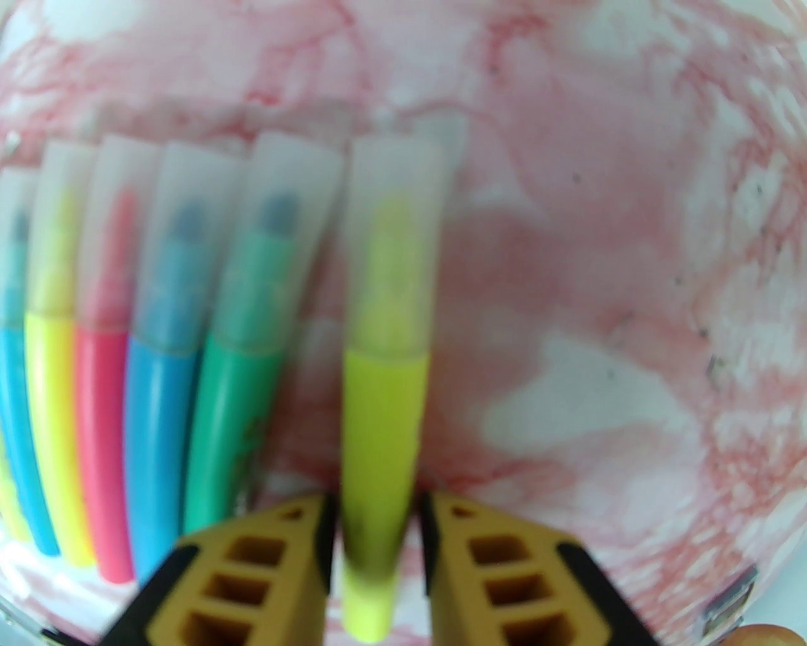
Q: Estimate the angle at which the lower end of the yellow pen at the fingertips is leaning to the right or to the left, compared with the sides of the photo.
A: left by 5 deg
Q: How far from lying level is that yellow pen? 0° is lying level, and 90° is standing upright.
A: 7 deg
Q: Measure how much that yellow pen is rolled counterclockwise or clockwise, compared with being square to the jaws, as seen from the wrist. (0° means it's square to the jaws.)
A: CW by 5 deg
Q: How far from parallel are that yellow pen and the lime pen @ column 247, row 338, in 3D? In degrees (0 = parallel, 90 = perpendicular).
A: 14 deg
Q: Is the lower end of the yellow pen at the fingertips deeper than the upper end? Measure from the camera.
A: yes
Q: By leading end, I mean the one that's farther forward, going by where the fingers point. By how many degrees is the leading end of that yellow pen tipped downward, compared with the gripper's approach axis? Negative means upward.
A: -72
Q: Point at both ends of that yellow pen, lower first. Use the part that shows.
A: column 361, row 641 and column 402, row 135
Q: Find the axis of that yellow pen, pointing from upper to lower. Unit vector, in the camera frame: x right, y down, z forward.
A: (-0.08, 0.98, 0.19)
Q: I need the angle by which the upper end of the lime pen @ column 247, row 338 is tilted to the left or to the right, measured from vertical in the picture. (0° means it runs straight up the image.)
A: right by 14 deg
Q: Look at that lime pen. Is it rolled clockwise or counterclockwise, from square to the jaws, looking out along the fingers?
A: CW
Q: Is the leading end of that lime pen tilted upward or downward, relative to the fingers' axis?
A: up
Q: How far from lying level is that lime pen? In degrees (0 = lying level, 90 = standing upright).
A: 10 deg
